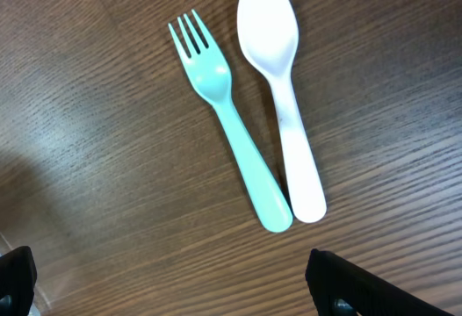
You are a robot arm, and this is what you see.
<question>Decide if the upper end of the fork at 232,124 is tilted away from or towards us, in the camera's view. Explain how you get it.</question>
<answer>Ends: upper 180,16; lower 282,231
Axis, lower to upper (right, down, forward): (-0.42, -0.86, -0.28)
Result: towards us</answer>
